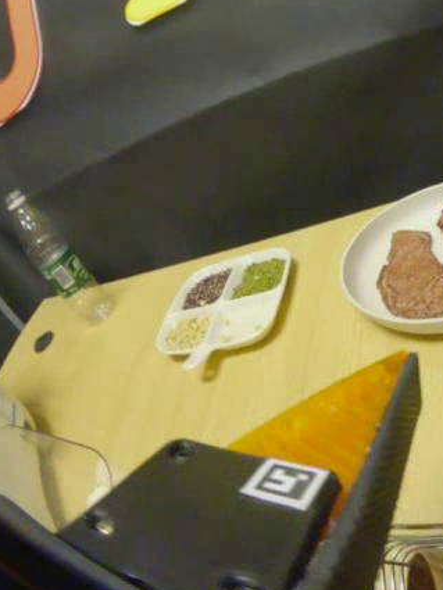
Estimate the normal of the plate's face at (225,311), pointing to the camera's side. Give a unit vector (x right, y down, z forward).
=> x=-0.53, y=-0.72, z=-0.46
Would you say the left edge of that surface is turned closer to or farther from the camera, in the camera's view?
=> Farther
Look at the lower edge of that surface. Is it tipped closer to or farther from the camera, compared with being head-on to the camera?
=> Closer
